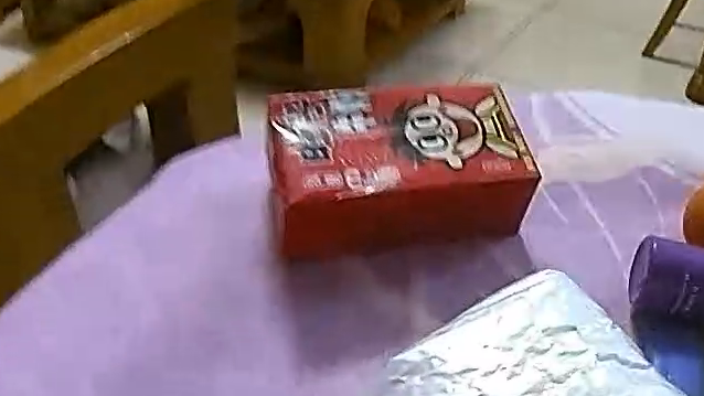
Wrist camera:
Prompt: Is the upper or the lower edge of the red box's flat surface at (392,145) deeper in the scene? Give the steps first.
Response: Normal (right, down, forward): (0.04, -0.66, -0.75)
Result: The upper edge.

